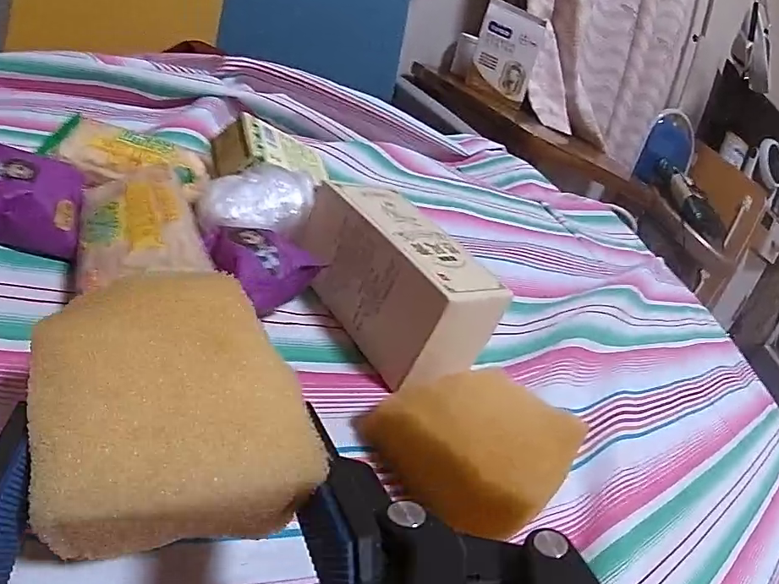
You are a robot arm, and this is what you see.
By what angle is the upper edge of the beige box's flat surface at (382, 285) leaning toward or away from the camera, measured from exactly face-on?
1 deg away from the camera
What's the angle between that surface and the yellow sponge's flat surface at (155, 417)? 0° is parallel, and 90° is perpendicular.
68 deg
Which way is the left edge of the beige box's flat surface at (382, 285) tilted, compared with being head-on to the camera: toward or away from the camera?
away from the camera
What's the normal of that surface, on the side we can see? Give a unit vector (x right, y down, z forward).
[-0.65, 0.00, -0.76]
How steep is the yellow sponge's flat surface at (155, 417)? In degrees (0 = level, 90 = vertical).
17 deg
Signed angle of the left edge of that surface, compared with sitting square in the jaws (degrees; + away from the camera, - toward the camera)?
6
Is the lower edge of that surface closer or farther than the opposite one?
closer
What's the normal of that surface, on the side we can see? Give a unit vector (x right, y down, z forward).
[0.18, -0.75, -0.64]
